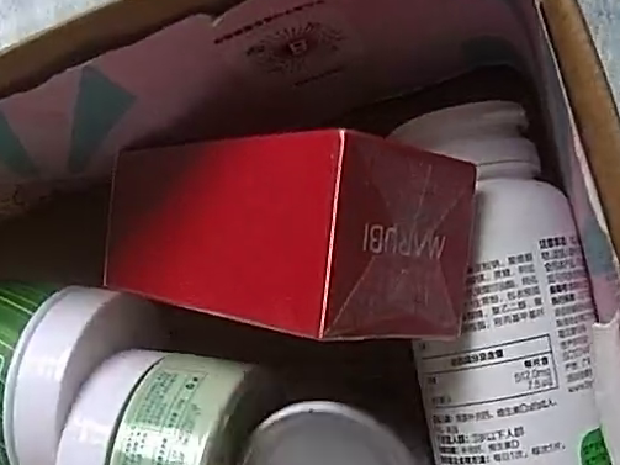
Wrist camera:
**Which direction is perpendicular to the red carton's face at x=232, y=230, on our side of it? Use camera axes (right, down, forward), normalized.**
(-0.76, -0.12, -0.64)

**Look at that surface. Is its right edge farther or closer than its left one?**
Closer.

